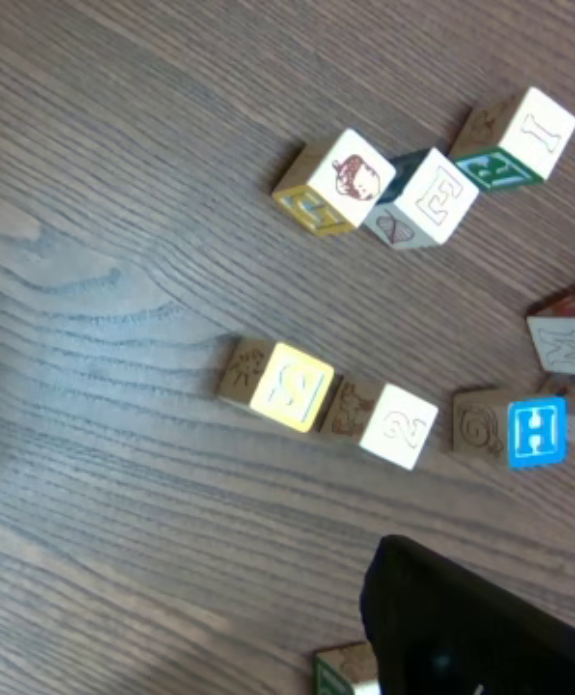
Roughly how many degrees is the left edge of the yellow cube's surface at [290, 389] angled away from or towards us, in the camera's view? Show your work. Normal (right, down, forward): [0.53, 0.08, -0.84]
Result: Towards us by 32 degrees
